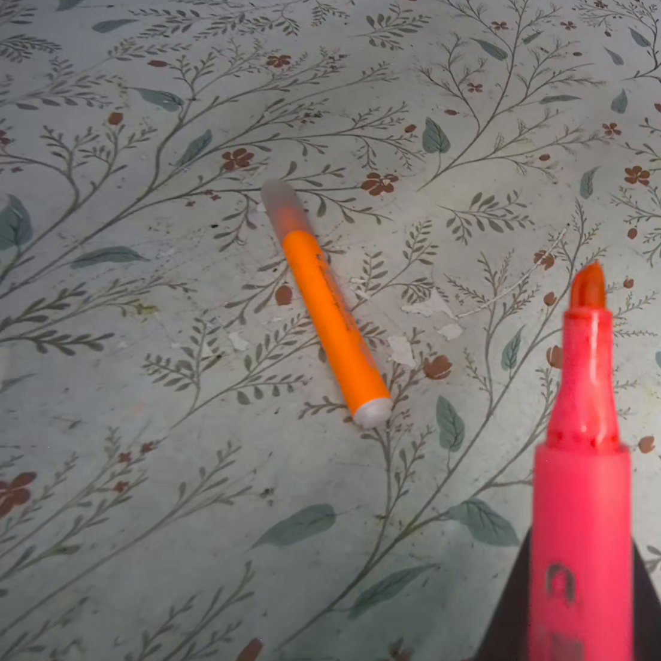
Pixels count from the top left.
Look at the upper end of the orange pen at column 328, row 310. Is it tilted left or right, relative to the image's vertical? Left.
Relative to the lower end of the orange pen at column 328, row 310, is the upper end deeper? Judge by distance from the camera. Yes.
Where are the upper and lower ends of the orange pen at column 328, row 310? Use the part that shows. column 273, row 179 and column 378, row 426
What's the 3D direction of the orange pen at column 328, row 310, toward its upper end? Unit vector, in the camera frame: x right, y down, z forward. [-0.30, -0.78, 0.55]
